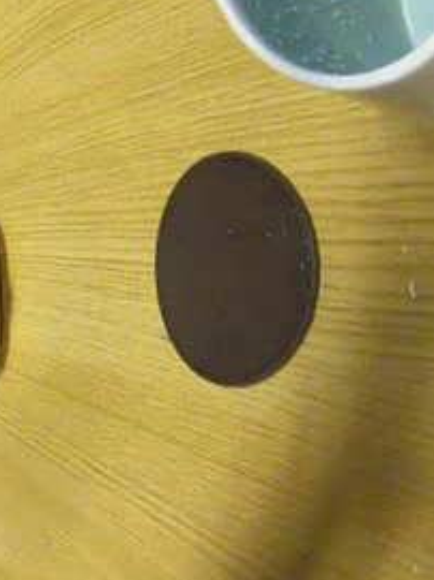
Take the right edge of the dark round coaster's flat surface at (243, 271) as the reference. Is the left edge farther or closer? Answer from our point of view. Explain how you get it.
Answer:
Normal (right, down, forward): x=-0.69, y=0.00, z=-0.72
Result: Farther.
